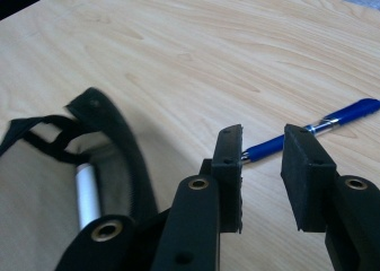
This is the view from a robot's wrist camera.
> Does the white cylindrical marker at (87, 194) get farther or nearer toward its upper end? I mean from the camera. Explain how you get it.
Ends: upper (83, 164); lower (91, 226)
Axis, lower to upper (right, down, forward): (-0.33, -0.73, 0.60)
Result: Farther.
